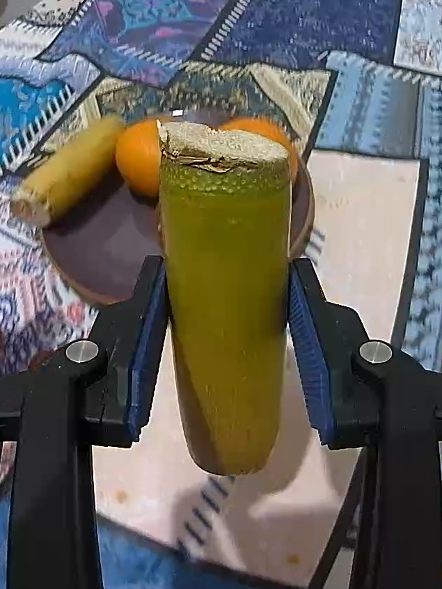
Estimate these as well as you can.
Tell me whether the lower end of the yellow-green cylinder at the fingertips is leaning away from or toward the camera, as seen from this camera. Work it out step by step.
Ends: lower column 233, row 474; upper column 221, row 120
Axis, upper to lower (right, down, forward): x=0.03, y=0.90, z=0.44
Result: away from the camera
